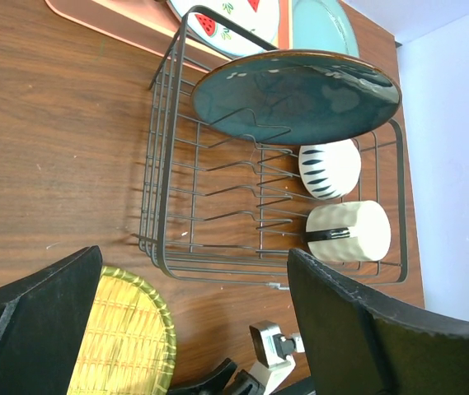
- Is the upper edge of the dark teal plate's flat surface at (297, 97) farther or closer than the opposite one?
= Closer
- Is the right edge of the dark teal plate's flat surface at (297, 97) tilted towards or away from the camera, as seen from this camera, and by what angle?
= 3 deg towards
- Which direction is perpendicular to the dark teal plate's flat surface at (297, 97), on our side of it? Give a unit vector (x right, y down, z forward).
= [-0.09, 0.98, -0.16]
